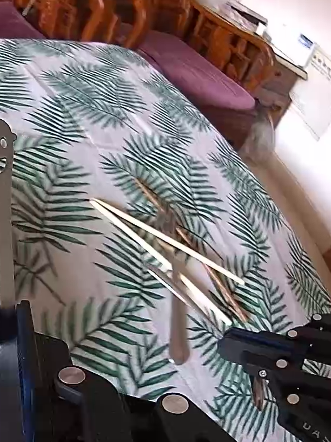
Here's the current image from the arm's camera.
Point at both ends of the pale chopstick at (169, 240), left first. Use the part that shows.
(91, 198) and (245, 283)
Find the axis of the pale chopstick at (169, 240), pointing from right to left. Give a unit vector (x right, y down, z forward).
x=-0.87, y=-0.46, z=-0.18
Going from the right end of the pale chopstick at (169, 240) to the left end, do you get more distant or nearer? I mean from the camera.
Nearer
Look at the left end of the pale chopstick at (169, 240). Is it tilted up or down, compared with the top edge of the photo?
Up
